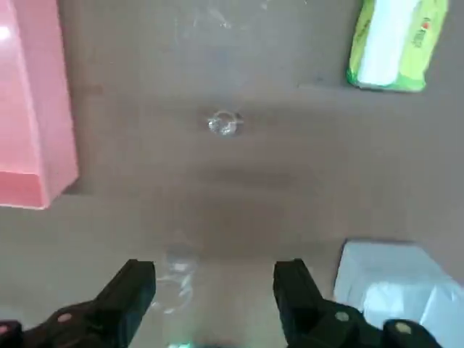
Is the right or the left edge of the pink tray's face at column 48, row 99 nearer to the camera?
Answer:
left
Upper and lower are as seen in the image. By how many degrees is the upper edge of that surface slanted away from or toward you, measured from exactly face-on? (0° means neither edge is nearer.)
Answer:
toward by 2 deg
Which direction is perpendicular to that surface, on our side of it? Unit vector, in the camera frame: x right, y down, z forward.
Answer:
x=1.00, y=0.07, z=0.06
